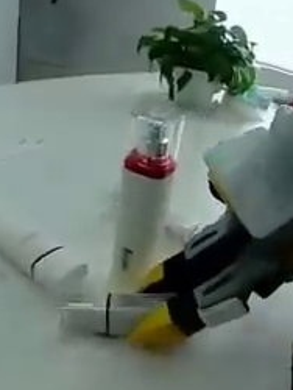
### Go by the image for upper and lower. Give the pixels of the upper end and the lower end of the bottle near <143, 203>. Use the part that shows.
<158, 113> and <125, 292>

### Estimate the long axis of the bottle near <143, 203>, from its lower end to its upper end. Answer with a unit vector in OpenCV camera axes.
(0.17, -0.89, -0.42)

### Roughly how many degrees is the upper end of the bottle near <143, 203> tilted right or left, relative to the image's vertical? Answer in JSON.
{"direction": "right", "degrees": 11}

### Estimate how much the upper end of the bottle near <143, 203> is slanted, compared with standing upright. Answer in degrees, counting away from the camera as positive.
4

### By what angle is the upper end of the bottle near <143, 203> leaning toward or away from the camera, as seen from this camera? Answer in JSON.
{"direction": "toward", "degrees": 28}

